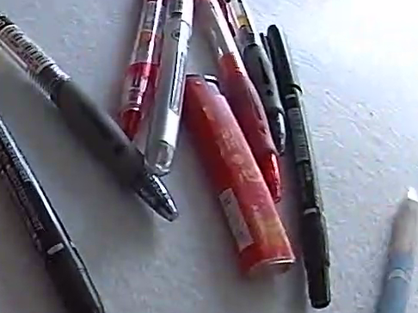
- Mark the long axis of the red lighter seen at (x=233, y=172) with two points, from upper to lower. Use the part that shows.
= (x=188, y=76) and (x=271, y=272)
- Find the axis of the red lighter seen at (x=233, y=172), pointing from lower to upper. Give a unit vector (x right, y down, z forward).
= x=-0.33, y=-0.78, z=0.52
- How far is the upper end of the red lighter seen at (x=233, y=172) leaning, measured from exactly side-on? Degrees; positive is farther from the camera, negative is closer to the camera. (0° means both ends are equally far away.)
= 30
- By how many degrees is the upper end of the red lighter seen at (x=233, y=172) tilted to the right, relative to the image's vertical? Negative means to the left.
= -23
